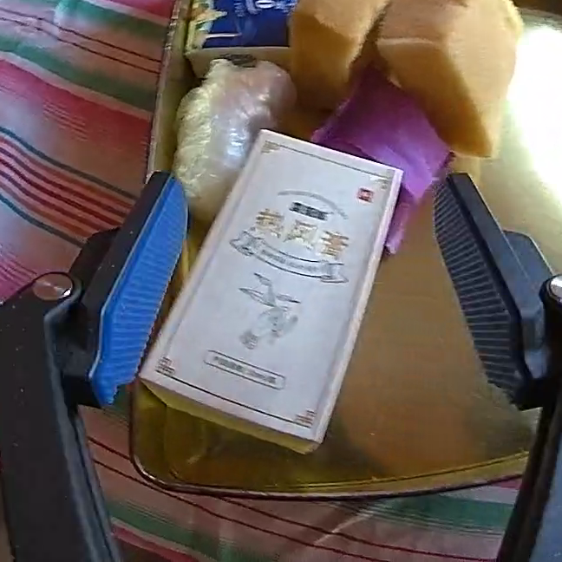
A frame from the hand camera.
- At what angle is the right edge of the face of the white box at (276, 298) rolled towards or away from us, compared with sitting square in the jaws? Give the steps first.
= Normal (right, down, forward): [0.03, -0.34, -0.94]
Line between the fingertips: [1.00, 0.01, -0.04]
Result: 3 degrees away from us
